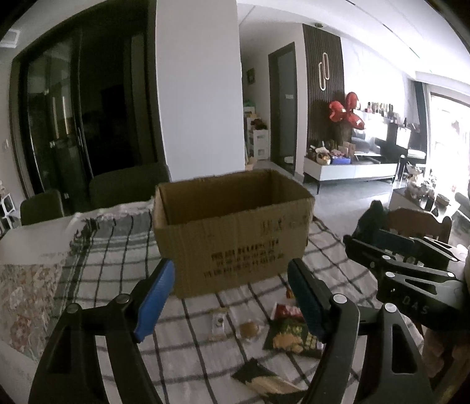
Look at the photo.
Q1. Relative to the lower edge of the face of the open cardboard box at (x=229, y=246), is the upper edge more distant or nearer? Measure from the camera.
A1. nearer

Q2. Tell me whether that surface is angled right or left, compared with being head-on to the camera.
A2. right

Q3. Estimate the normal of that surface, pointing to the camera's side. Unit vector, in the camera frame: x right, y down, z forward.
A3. [0.29, 0.46, -0.84]

